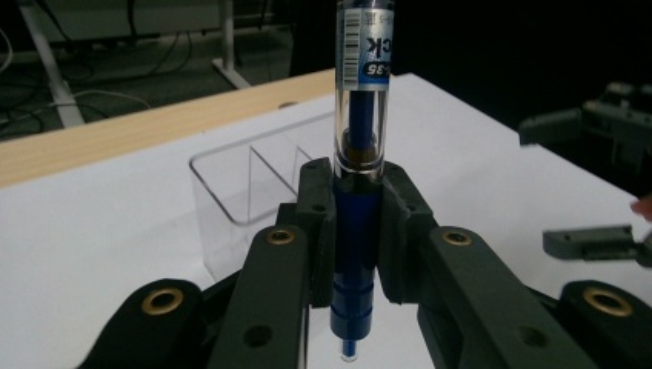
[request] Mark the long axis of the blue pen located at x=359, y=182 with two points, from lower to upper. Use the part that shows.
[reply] x=351, y=361 and x=366, y=0
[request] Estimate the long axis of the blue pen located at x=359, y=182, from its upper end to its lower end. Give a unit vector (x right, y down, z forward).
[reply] [-0.02, 0.98, 0.19]
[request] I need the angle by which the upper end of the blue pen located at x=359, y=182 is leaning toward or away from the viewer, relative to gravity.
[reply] 30° away
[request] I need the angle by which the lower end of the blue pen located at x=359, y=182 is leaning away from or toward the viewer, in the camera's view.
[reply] 13° away
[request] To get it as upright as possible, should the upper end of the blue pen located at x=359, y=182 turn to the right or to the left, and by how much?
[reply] turn it 18° right
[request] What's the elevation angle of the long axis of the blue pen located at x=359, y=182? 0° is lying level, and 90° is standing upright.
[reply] 56°
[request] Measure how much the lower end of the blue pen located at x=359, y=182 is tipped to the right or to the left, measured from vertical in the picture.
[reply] 2° left
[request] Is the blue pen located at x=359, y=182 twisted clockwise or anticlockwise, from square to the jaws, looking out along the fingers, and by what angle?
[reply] 1° clockwise
